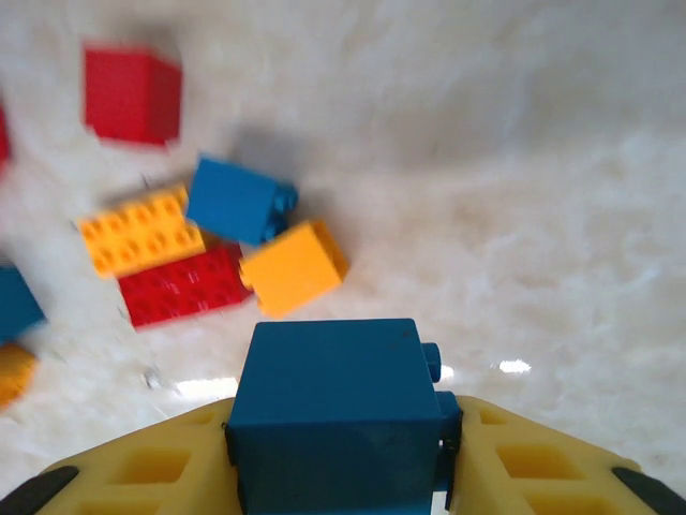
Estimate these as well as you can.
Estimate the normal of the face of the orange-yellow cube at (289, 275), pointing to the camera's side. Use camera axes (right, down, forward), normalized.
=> (-0.11, 0.15, -0.98)
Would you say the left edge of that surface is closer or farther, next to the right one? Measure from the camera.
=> Farther.
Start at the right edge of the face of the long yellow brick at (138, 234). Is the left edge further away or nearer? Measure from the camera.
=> Further away.
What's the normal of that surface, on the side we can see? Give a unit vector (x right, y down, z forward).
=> (-0.13, 0.16, -0.98)
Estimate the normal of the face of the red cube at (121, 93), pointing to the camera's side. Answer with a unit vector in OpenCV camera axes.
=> (-0.12, 0.19, -0.97)
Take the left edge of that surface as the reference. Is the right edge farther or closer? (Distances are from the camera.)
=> Closer.
